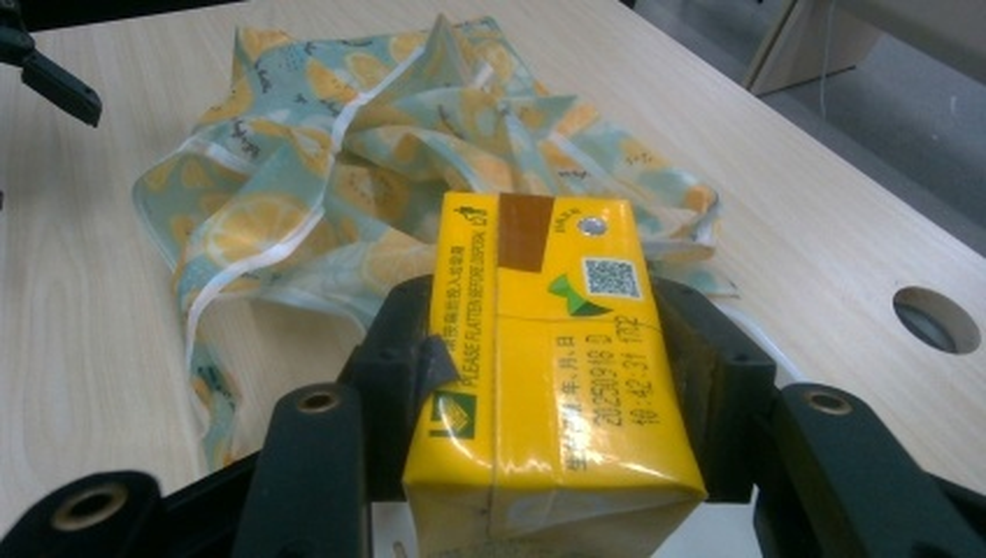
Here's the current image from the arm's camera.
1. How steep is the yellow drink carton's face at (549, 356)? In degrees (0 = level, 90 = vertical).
4 degrees.
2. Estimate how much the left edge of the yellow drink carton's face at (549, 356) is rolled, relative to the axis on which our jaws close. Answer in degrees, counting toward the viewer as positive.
2
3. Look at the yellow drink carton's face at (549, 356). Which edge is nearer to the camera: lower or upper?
Lower.
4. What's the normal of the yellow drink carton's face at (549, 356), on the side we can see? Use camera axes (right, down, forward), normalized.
x=0.04, y=-0.64, z=-0.77
